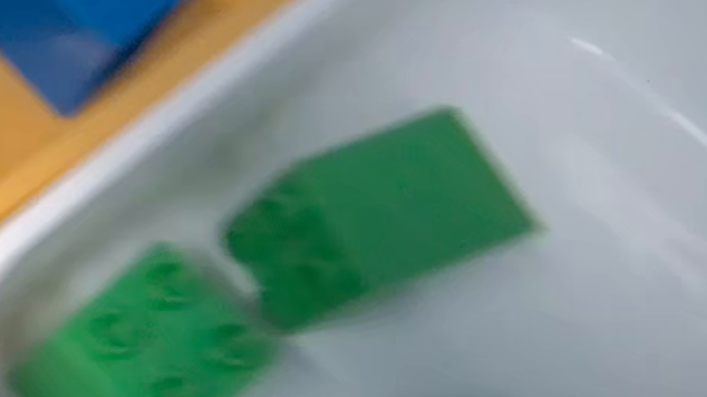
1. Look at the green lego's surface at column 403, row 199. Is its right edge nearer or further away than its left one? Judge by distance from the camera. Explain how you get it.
Normal (right, down, forward): x=0.52, y=-0.36, z=-0.78
Result: Further away.
